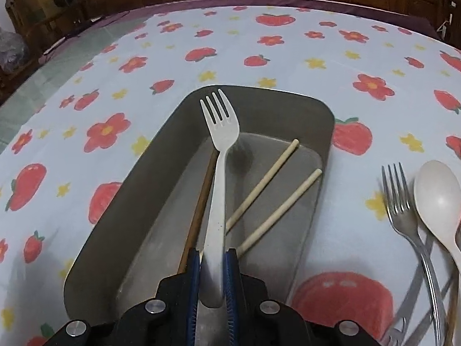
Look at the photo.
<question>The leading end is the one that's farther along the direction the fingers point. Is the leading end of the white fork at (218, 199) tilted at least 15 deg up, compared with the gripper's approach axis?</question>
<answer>yes</answer>
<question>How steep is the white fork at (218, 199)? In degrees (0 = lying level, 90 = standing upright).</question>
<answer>8 deg</answer>
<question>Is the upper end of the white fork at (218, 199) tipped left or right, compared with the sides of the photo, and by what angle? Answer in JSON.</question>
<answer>{"direction": "right", "degrees": 4}</answer>
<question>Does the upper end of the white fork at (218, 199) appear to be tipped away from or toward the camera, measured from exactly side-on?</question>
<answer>away</answer>
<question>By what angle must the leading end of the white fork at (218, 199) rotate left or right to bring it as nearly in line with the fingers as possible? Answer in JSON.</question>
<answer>{"turn": "left", "degrees": 5}</answer>
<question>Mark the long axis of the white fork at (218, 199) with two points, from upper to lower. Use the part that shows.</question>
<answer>(226, 89) and (209, 308)</answer>
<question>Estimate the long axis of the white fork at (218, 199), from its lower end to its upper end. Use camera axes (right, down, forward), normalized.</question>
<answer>x=0.02, y=-0.69, z=0.72</answer>
